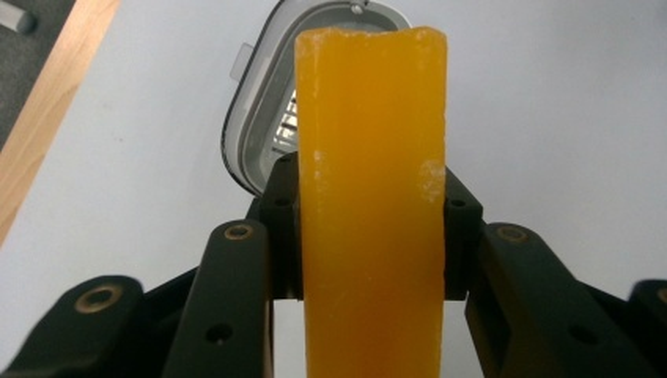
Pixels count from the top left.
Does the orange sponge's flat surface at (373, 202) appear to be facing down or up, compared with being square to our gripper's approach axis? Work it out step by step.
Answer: Normal (right, down, forward): x=0.03, y=0.09, z=-1.00
Fingers: x=0.00, y=-0.30, z=0.95
Result: Up
